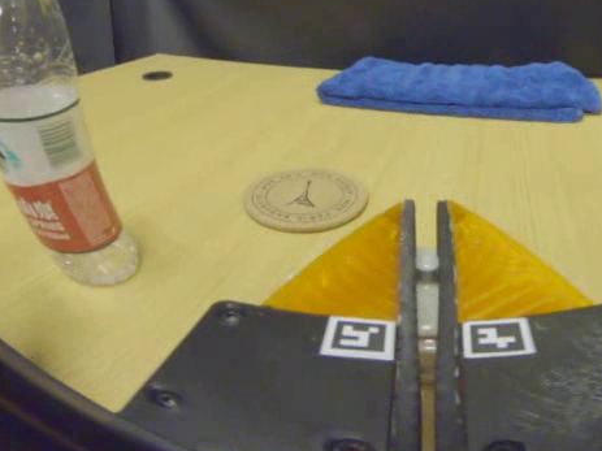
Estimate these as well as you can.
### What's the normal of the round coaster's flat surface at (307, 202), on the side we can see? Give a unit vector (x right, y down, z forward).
[-0.11, -0.79, -0.61]

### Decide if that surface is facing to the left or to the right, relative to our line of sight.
Left.

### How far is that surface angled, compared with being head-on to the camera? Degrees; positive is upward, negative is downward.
56

